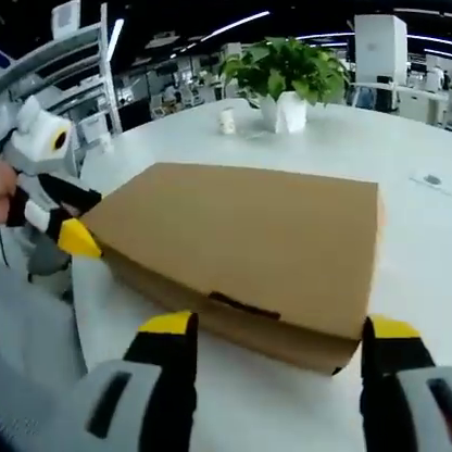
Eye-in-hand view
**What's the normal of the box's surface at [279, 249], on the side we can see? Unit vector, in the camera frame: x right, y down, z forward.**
x=-0.31, y=-0.75, z=-0.59

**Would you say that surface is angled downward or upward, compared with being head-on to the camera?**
upward

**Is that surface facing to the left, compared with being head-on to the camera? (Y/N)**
Y

